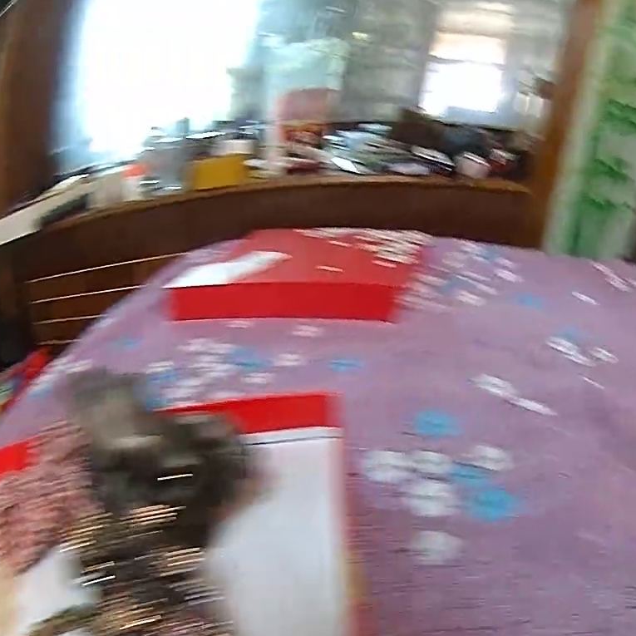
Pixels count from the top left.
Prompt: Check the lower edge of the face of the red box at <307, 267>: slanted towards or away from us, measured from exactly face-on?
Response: towards

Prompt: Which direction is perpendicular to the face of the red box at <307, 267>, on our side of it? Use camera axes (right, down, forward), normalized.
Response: [-0.04, -0.92, -0.38]

